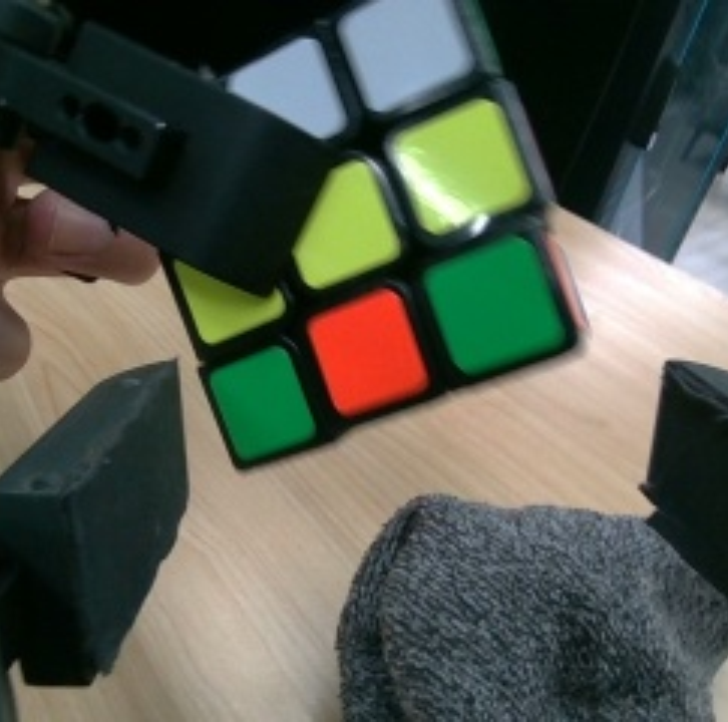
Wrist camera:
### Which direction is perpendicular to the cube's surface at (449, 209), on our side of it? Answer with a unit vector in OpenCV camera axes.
(-0.29, 0.16, -0.94)

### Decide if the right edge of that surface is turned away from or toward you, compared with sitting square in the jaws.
Toward.

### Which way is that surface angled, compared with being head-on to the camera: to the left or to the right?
Left.

